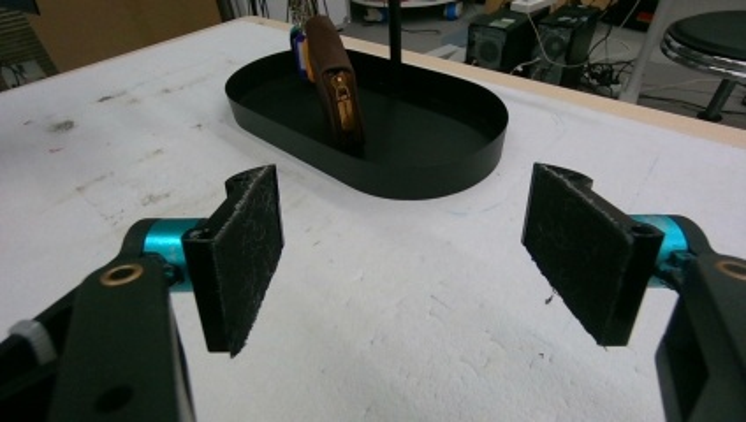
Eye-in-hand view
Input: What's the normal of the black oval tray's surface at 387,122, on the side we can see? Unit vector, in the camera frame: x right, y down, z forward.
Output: [-0.07, -0.74, -0.67]
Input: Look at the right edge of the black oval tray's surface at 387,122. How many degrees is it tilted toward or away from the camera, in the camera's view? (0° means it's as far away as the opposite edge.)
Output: 6 degrees toward.
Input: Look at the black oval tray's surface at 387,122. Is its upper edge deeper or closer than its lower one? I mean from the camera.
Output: Deeper.
